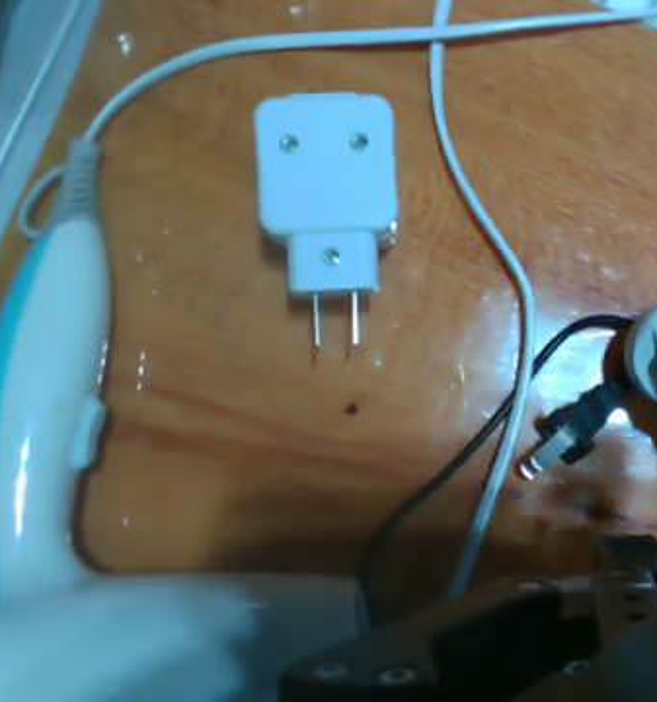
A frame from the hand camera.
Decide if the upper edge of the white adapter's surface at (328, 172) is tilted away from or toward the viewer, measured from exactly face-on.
Away

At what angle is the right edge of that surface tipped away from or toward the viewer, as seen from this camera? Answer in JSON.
{"direction": "toward", "degrees": 6}

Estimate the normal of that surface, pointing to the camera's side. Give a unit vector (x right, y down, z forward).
x=-0.11, y=-0.08, z=-0.99

